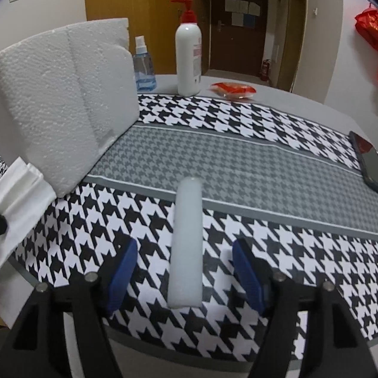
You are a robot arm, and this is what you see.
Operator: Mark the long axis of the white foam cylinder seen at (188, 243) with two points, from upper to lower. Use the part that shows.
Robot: (190, 177) and (184, 309)
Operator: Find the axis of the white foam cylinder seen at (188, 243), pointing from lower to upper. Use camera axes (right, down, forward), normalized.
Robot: x=0.03, y=-0.80, z=0.60
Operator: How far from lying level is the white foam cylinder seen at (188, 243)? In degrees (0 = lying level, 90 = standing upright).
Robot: 3 deg
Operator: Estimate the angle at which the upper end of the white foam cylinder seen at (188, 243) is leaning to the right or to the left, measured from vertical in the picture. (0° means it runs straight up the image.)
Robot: 2 deg to the right
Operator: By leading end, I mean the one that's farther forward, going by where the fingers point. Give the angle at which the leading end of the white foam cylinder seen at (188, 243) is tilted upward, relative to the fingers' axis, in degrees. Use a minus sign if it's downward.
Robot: 39
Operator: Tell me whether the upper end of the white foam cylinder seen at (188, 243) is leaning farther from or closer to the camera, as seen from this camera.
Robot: Farther from the camera
